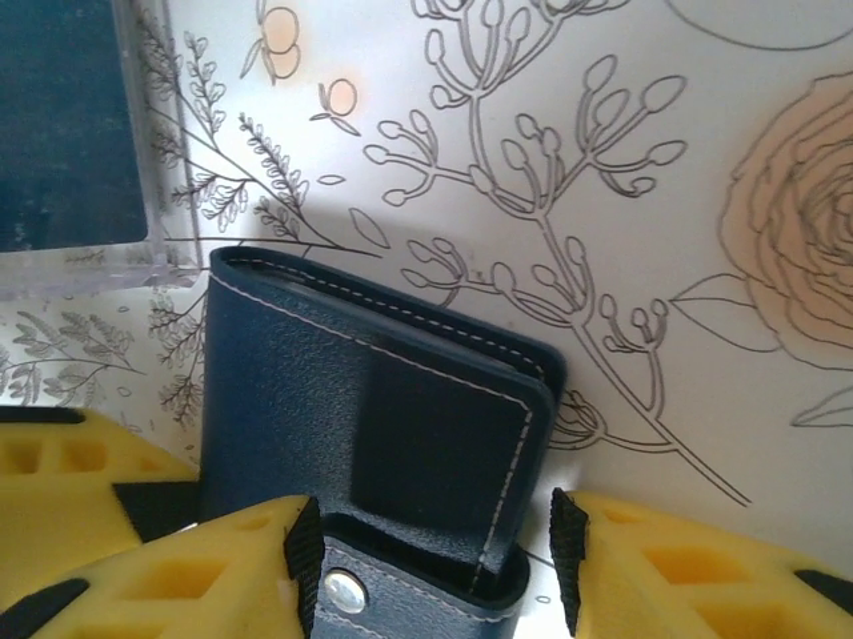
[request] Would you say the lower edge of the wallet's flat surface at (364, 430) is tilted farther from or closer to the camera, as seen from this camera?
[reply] Farther
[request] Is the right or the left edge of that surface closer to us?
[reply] Right
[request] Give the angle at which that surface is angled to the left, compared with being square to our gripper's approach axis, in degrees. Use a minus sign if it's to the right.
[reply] 24
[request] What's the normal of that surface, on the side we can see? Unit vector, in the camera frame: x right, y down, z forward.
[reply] (-0.40, 0.22, -0.89)
